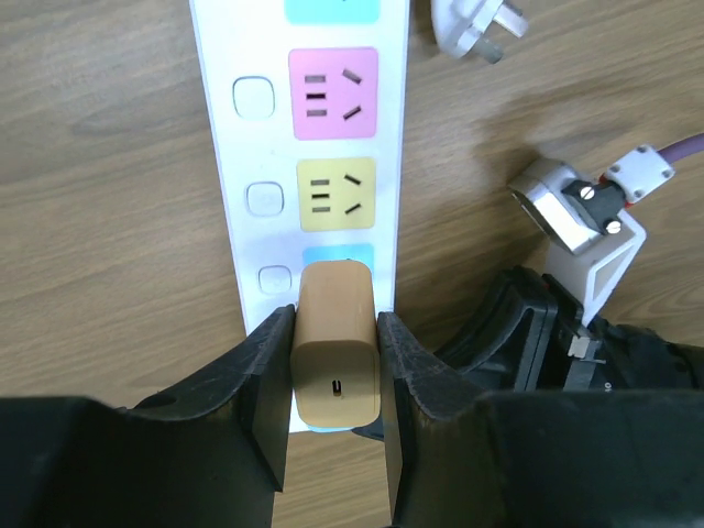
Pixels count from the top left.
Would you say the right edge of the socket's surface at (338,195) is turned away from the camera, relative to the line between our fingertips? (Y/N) Y
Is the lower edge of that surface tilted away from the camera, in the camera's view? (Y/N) Y
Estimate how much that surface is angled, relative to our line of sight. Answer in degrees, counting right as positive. 7
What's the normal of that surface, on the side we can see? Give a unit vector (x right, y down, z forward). [0.14, 0.51, -0.85]
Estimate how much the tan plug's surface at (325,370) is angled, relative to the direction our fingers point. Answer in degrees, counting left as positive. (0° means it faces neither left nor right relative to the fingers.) -3
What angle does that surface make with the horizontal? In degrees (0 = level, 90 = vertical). 5 deg
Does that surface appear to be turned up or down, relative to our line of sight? down
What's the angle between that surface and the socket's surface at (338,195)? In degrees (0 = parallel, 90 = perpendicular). 6 deg
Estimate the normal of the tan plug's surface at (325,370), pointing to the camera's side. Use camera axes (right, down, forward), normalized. [0.05, 0.47, -0.88]
